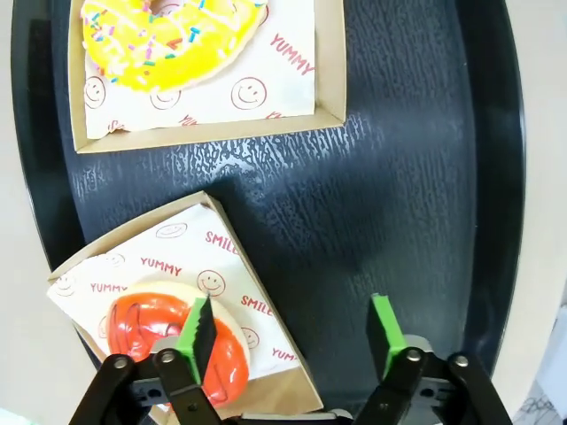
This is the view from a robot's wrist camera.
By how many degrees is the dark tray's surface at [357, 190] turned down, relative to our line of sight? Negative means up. 12
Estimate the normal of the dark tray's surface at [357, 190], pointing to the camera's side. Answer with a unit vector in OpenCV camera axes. x=-0.06, y=0.28, z=-0.96
